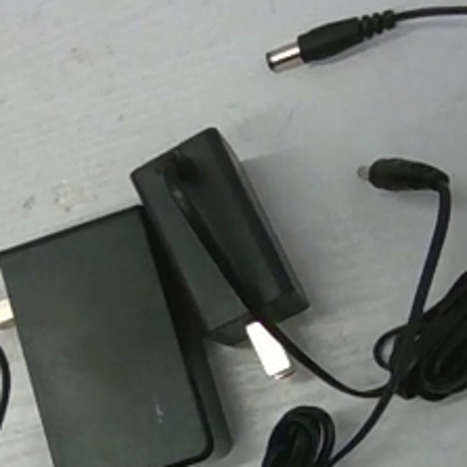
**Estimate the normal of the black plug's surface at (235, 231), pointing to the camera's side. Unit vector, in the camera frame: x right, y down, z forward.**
(-0.15, -0.22, -0.96)

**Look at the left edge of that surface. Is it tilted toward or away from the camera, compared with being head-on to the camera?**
Away from the camera

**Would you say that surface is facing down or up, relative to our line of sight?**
Up

